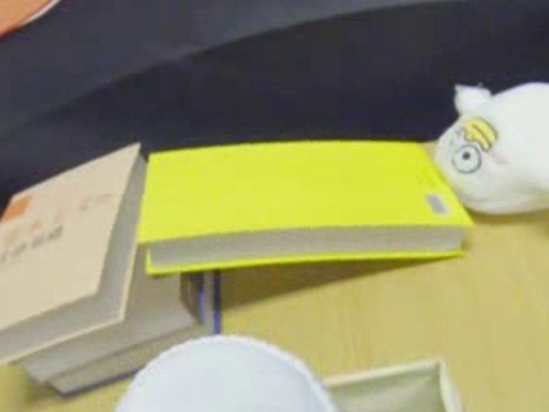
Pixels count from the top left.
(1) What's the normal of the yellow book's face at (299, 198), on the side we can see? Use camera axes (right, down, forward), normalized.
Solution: x=0.03, y=-0.83, z=-0.55
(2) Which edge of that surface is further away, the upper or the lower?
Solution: The upper edge.
